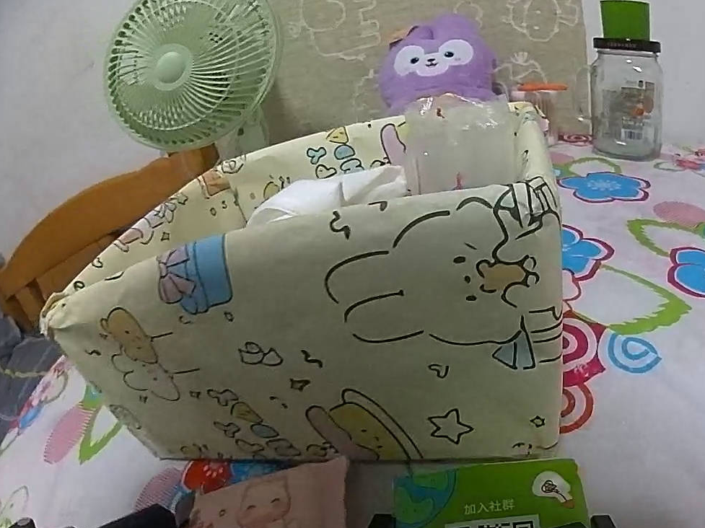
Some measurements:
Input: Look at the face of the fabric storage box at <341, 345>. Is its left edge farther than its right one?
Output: Yes
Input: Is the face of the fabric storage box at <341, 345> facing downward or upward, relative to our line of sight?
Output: Down
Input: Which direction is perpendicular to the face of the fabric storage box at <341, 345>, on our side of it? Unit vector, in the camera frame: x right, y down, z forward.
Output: x=-0.25, y=0.50, z=-0.83
